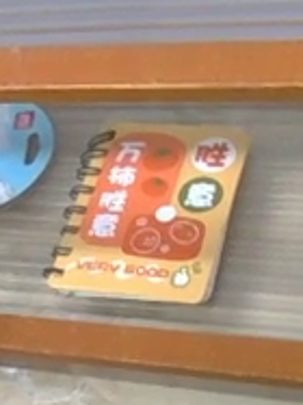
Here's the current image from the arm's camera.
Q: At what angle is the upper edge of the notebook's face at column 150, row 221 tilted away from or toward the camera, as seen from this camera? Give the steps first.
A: Normal (right, down, forward): (-0.19, -0.62, -0.76)
Result: Away by 38°.
